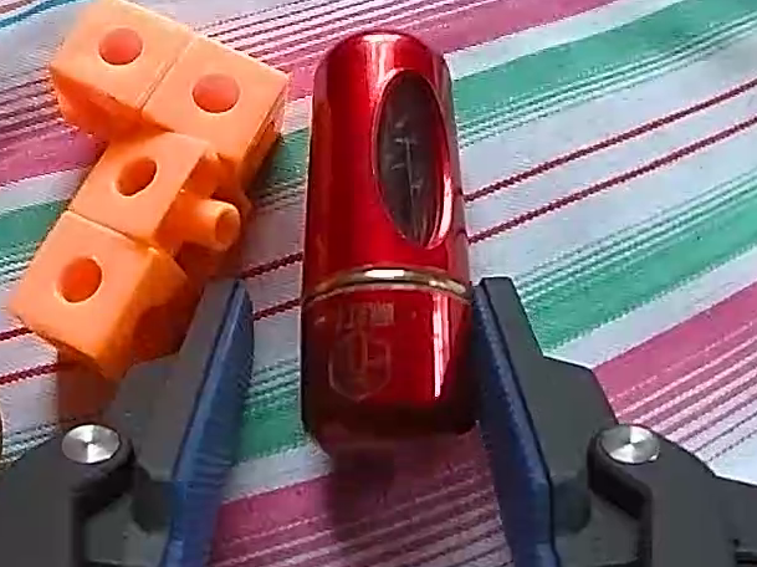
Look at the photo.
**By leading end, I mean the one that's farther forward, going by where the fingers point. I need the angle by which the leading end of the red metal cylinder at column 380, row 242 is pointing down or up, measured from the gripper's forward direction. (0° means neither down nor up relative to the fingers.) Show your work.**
Ends: upper column 379, row 30; lower column 380, row 453
Axis, lower to upper (right, down, forward): x=0.00, y=-0.93, z=0.36
Fingers: x=-0.04, y=-0.49, z=0.87
Result: 40 degrees up

